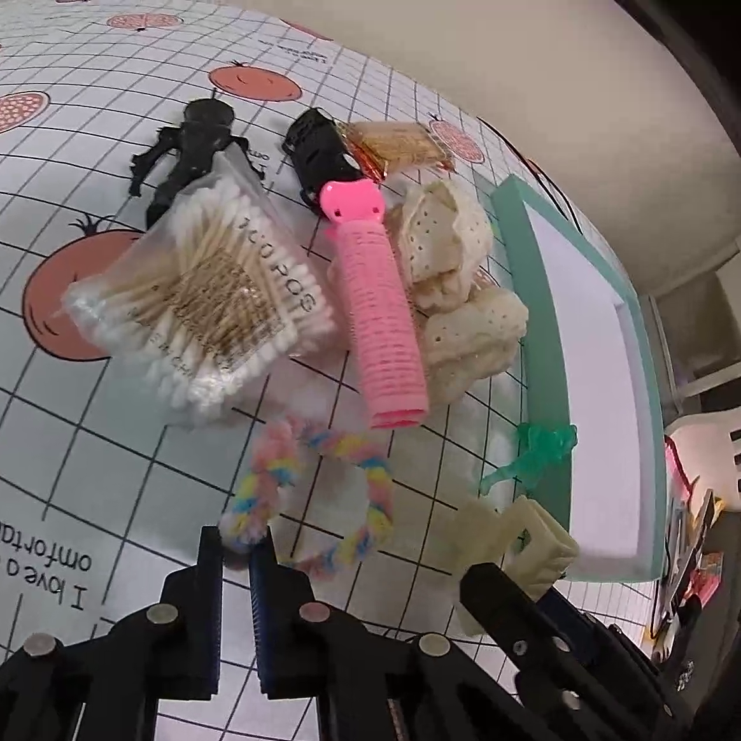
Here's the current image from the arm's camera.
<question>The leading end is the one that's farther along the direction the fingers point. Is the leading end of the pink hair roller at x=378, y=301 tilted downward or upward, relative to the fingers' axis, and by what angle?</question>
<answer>60 degrees upward</answer>
